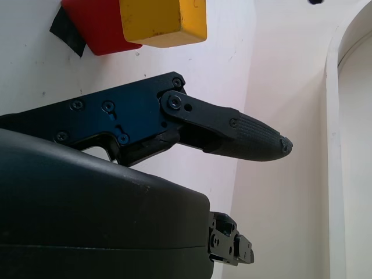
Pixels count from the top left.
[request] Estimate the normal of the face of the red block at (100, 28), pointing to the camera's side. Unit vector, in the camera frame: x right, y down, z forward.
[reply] x=-0.25, y=0.76, z=-0.59
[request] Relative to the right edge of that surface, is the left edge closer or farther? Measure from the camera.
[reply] Farther.
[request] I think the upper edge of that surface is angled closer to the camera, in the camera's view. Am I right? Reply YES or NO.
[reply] YES
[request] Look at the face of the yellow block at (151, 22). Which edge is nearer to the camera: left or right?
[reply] Right.
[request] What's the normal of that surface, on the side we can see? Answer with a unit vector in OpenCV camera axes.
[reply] x=-0.37, y=0.24, z=-0.90
